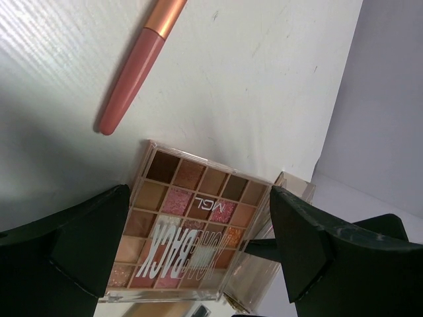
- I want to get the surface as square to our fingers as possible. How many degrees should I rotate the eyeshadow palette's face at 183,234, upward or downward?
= turn it down by 28°
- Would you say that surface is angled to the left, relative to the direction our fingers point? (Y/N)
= N
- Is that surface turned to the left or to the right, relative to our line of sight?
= right
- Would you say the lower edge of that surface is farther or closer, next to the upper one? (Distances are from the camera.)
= farther
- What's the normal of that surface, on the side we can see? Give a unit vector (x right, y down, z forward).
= (0.48, 0.34, -0.81)
